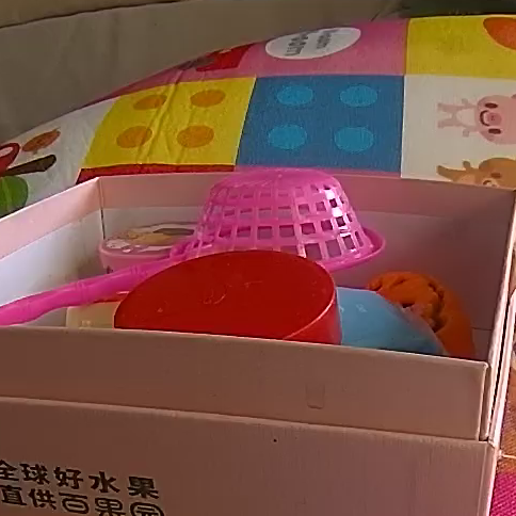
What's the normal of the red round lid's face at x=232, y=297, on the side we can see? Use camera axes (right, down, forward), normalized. (-0.15, -0.87, -0.48)
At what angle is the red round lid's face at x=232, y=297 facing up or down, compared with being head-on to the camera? Up by 59°.
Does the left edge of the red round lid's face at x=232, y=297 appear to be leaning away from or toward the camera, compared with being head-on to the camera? Away.
